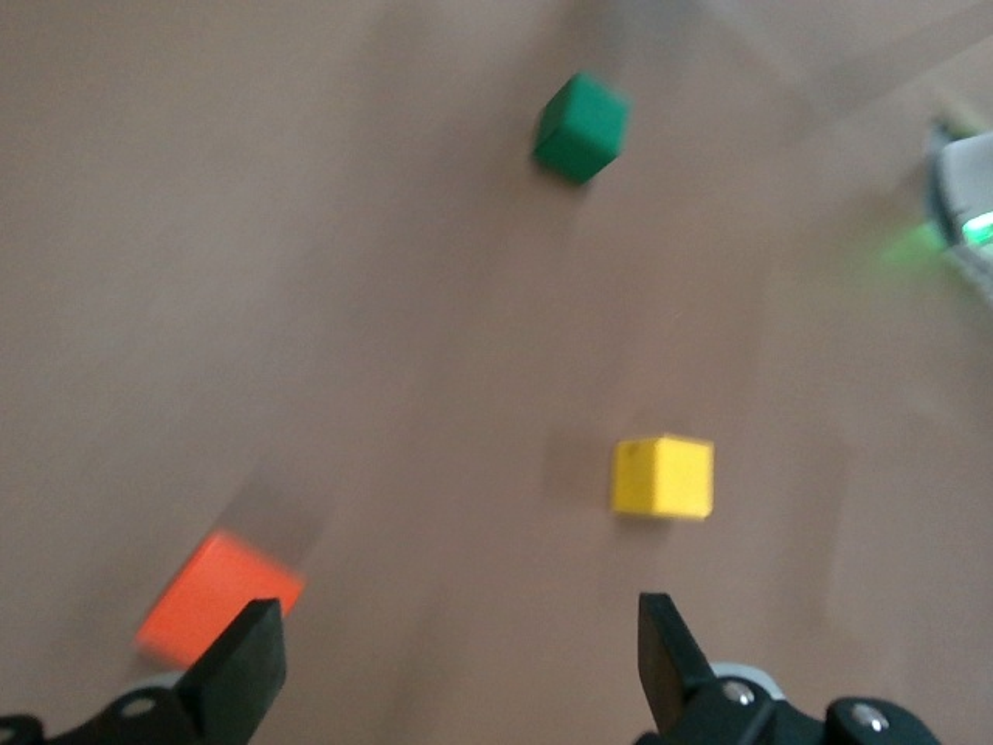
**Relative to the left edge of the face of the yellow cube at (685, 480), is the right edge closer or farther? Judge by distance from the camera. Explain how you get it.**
Normal (right, down, forward): [0.45, -0.17, -0.88]
Result: farther

